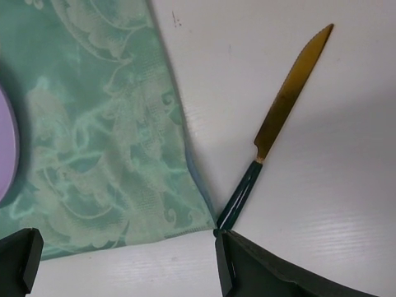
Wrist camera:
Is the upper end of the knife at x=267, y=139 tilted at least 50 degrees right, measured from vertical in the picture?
Nope.
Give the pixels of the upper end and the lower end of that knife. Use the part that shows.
x=325, y=21 and x=219, y=236
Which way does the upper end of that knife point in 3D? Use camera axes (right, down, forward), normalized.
x=0.38, y=-0.92, z=-0.14
